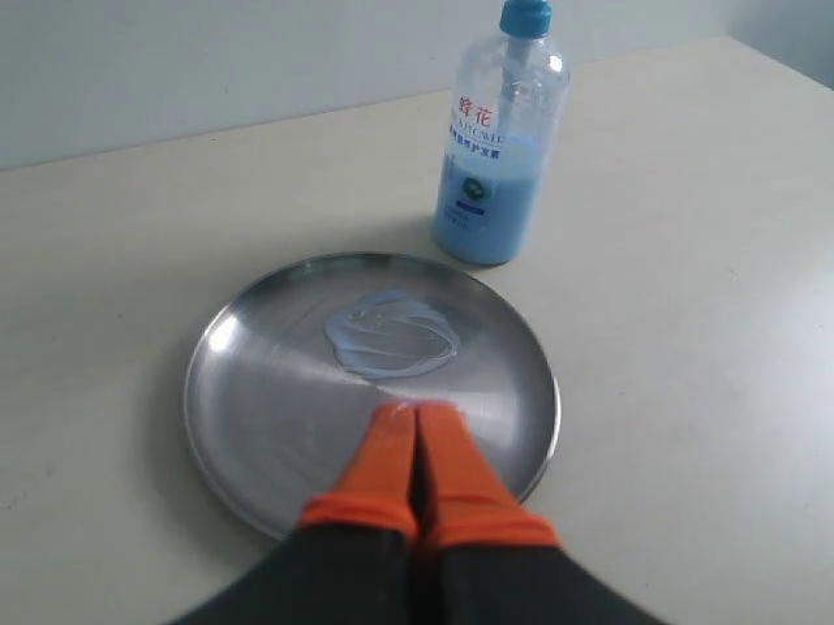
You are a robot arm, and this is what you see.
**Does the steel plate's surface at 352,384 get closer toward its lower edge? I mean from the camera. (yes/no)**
Yes

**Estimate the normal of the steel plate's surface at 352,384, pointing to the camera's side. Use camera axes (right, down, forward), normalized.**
x=0.10, y=-0.68, z=-0.73

